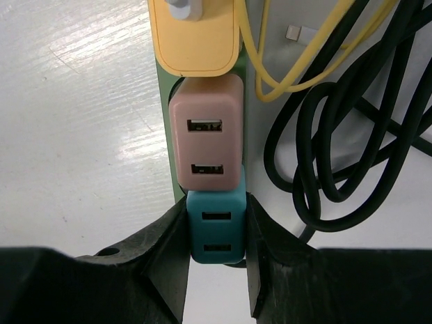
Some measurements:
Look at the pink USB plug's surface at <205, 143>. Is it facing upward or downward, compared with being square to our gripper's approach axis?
Up.
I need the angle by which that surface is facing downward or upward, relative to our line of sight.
27° down.
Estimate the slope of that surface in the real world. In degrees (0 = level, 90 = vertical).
4°.
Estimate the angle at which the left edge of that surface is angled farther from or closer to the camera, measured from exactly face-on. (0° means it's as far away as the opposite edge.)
6° farther.
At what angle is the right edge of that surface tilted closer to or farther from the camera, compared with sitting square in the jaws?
1° closer.
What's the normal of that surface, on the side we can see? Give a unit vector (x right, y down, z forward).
(-0.06, 0.51, -0.86)
